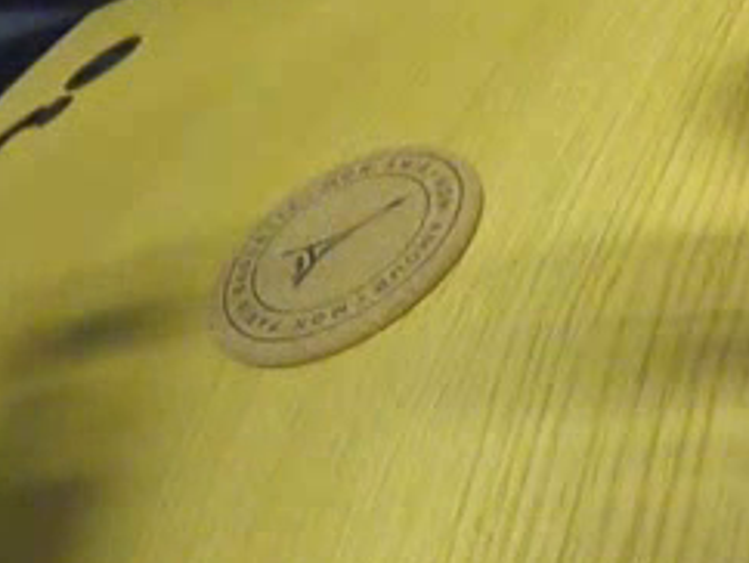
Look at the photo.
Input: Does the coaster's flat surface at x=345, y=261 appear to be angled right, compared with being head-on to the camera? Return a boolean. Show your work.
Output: Normal (right, down, forward): (-0.48, -0.65, -0.58)
Result: False
